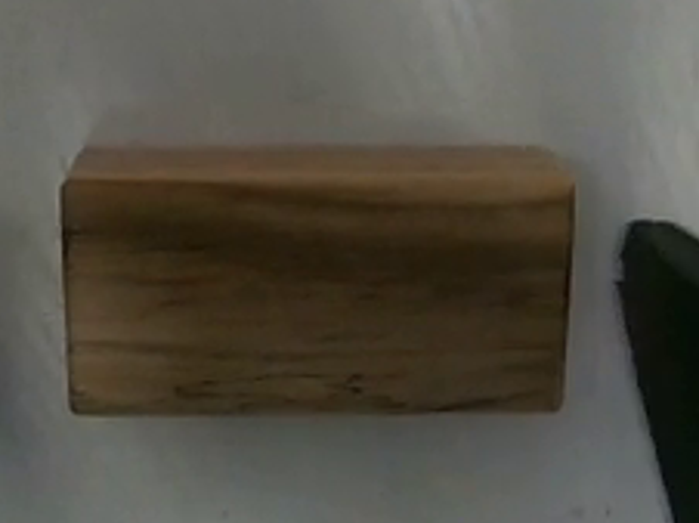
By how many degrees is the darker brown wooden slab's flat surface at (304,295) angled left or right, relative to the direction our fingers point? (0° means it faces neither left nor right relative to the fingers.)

Right by 1 deg.

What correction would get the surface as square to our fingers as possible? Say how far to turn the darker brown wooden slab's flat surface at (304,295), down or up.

Turn it down by 40 deg.

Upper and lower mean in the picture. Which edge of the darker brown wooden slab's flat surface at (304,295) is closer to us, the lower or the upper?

The upper edge.

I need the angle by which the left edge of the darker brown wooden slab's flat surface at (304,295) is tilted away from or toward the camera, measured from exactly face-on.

Toward the camera by 1 deg.

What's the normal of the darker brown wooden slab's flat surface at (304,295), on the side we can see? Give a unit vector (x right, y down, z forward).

(0.05, 0.33, -0.94)

